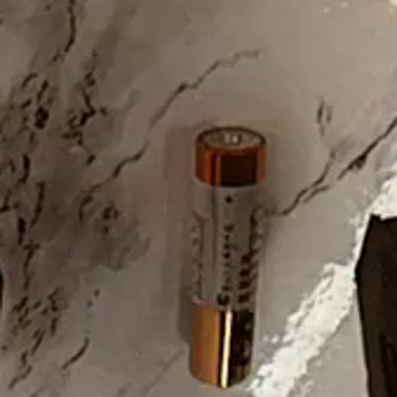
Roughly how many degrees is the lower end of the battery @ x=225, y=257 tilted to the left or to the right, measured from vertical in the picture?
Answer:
2 degrees left.
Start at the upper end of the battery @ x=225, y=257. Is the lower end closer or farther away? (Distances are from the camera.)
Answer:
Farther away.
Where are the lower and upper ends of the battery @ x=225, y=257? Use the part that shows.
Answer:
x=221, y=386 and x=227, y=128
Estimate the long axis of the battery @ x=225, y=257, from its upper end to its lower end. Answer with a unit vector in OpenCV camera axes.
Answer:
(0.00, 0.87, 0.50)
